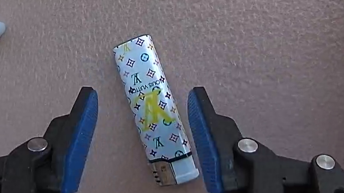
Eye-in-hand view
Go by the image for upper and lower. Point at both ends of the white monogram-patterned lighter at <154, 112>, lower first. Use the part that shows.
<179, 185> and <130, 39>
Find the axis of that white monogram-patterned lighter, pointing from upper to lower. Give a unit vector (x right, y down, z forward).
[0.33, 0.94, -0.05]
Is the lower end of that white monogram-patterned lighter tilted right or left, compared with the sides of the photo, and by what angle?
19 degrees right
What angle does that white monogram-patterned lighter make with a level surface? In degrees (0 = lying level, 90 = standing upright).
0 degrees
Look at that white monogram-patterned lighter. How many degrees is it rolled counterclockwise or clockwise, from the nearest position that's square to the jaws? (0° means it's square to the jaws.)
22 degrees counterclockwise
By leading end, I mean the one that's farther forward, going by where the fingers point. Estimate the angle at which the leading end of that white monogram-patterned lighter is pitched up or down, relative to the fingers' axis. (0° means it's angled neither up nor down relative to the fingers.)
55 degrees up
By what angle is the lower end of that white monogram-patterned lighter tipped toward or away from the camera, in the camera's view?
1 degree toward the camera
